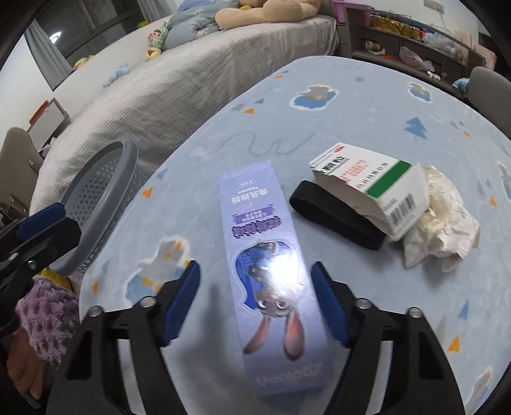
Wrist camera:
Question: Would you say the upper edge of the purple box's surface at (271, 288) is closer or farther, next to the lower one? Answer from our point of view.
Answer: farther

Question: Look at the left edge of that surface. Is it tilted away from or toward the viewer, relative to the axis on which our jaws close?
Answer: away

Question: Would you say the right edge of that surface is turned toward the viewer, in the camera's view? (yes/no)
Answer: yes

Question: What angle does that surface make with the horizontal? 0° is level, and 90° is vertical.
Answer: 1°

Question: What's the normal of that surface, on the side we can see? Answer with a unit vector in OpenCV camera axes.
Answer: x=-0.21, y=-0.53, z=-0.82

